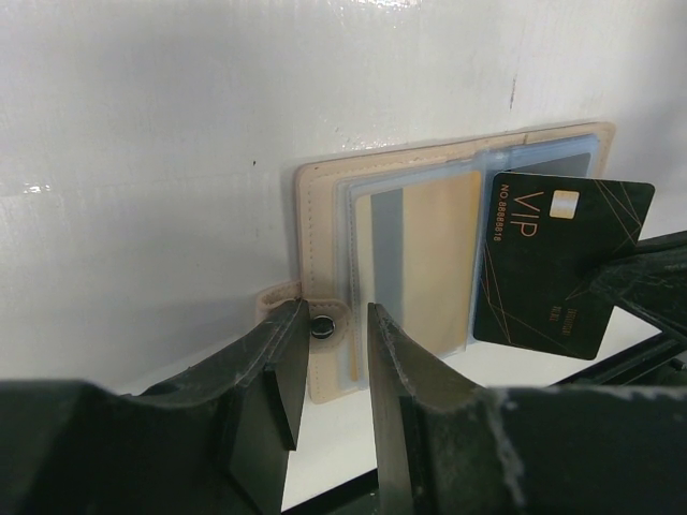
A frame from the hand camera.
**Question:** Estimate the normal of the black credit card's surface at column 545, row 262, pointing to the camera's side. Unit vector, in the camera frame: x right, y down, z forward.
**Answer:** (-0.41, 0.40, -0.82)

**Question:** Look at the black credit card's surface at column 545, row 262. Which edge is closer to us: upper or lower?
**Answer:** The upper edge

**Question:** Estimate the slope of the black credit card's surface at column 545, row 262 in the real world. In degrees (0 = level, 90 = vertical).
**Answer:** 52 degrees

